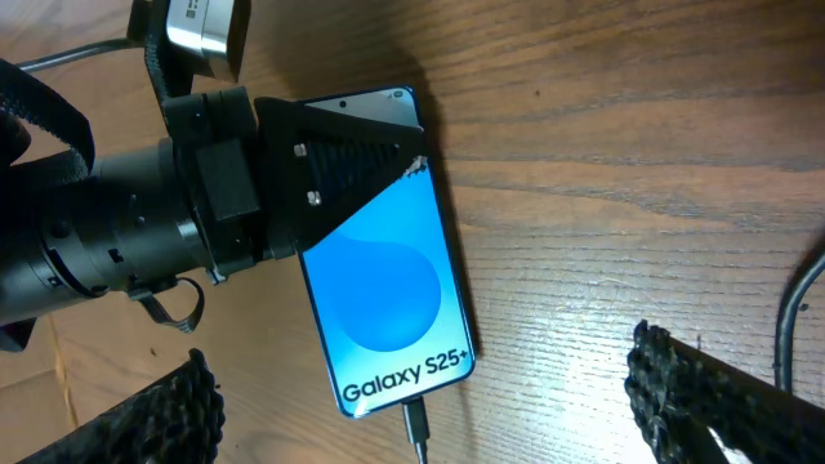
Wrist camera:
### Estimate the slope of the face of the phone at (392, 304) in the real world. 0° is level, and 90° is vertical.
50°.

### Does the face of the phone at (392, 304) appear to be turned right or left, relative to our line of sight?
Right.

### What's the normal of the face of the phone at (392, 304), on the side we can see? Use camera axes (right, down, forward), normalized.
[0.24, 0.02, -0.97]

